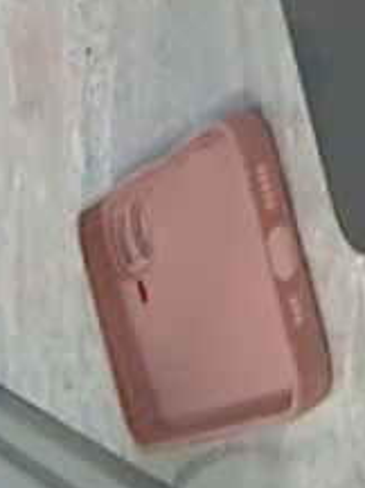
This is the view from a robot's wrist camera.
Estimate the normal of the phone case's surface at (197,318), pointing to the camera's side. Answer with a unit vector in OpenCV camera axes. (-0.88, 0.35, -0.32)
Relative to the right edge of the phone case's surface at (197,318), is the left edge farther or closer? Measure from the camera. farther
